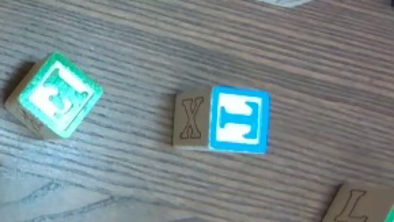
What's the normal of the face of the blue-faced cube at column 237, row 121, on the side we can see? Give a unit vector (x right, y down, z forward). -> [0.54, -0.10, -0.83]
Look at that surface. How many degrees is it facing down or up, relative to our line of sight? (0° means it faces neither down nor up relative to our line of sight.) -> 6 deg up.
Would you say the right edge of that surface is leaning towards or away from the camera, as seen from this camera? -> Away.
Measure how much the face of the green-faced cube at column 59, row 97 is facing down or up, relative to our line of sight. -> 9 deg up.
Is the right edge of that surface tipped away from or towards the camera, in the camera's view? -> Away.
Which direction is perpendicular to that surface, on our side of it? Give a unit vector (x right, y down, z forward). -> [0.53, -0.12, -0.84]
